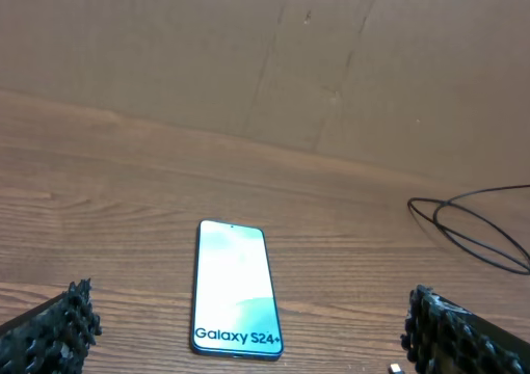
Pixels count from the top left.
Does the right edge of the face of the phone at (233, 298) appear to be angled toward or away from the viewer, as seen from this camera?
away
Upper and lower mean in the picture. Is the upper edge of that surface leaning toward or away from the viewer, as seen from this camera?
away
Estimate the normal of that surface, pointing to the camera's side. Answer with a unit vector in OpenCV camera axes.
[0.28, -0.82, -0.49]
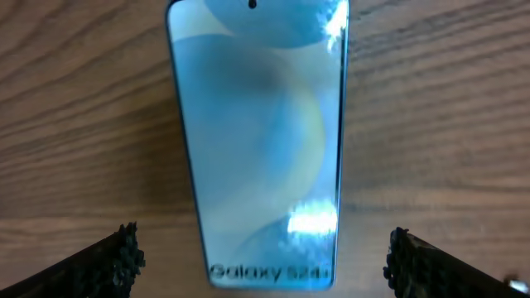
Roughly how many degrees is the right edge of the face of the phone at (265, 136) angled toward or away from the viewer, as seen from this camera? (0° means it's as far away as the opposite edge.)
toward by 5°
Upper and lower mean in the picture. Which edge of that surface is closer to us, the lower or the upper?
upper
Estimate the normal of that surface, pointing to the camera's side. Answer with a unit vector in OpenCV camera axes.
[-0.09, 0.36, -0.93]
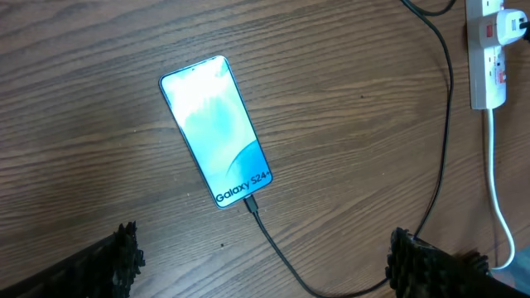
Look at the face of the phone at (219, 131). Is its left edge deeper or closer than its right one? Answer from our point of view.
closer
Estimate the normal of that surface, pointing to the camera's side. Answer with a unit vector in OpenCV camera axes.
[0.35, 0.13, -0.93]
